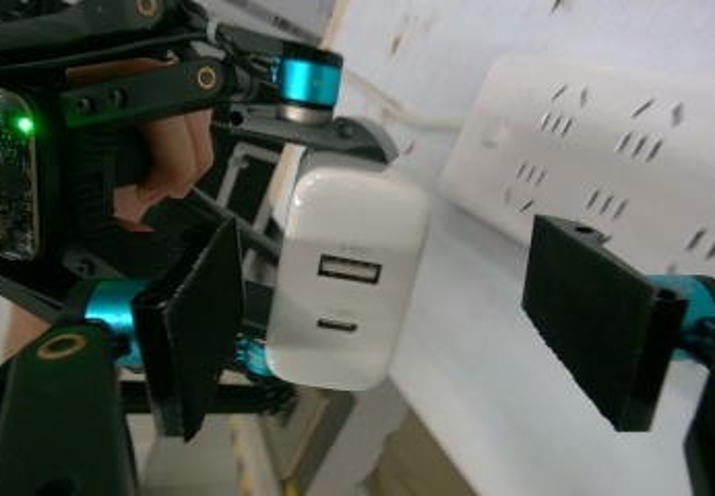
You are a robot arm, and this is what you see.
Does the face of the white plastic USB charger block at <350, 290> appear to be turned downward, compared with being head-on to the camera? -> Yes
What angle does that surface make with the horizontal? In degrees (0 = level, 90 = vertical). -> 62 degrees
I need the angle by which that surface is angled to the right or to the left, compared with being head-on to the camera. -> Left by 3 degrees
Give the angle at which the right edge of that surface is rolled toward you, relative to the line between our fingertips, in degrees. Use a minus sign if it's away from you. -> 4
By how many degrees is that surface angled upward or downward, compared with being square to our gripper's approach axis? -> Down by 2 degrees
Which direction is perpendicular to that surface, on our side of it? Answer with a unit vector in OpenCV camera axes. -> (-0.03, 0.33, -0.94)
